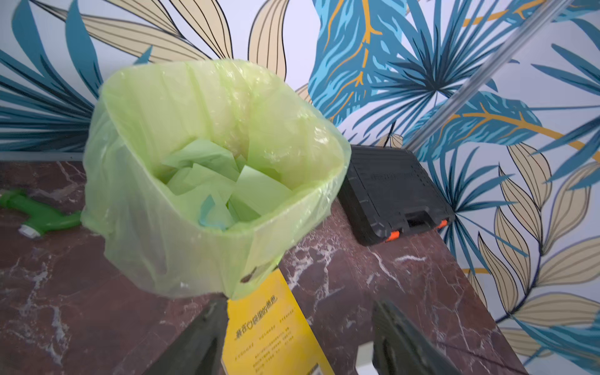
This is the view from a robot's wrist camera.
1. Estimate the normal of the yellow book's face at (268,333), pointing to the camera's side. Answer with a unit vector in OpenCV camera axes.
[0.41, -0.57, -0.71]
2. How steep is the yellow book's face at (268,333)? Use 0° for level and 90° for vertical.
2 degrees.
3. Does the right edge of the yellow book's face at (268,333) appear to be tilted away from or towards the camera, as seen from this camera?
Away from the camera.
